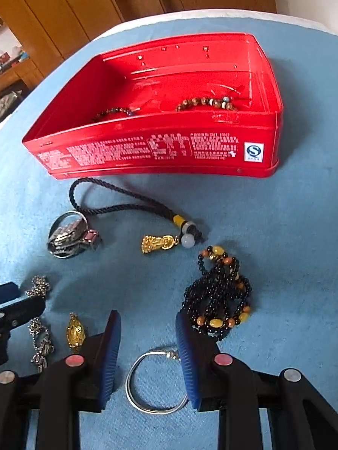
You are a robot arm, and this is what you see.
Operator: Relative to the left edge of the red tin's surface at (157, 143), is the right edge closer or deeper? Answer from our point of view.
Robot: Closer
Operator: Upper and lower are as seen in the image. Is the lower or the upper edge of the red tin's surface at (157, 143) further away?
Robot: Lower
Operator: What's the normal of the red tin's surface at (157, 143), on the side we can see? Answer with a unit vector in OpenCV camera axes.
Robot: x=-0.19, y=0.87, z=-0.45
